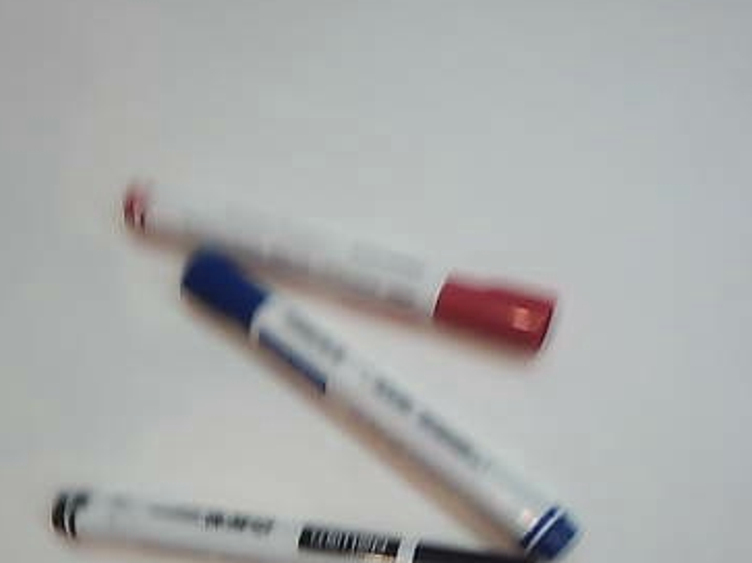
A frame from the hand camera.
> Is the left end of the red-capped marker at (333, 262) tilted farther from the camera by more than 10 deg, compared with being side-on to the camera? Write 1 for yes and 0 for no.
1
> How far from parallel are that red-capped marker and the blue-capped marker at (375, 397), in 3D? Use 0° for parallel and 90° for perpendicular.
16 deg.
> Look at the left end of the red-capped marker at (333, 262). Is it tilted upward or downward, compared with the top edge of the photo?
Up.
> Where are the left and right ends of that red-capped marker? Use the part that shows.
(123, 198) and (548, 327)
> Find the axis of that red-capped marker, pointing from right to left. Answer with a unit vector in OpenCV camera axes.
(-0.91, -0.29, 0.31)
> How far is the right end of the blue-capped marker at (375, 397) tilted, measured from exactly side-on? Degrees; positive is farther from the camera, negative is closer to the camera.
-19
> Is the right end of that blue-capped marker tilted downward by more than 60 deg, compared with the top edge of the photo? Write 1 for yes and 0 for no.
0
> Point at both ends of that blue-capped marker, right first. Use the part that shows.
(570, 542) and (190, 259)
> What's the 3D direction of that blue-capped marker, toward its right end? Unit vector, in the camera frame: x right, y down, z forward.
(0.76, 0.52, -0.38)
